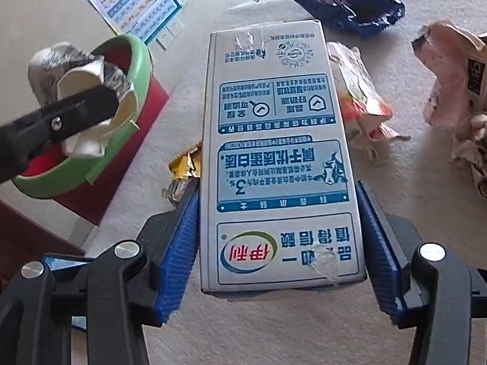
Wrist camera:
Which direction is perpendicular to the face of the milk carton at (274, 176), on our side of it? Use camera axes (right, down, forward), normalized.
(-0.16, -0.32, -0.93)

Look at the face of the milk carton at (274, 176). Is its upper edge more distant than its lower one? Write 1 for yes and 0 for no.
1

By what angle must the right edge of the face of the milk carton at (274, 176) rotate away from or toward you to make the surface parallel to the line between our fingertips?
turn it 4 deg away from me

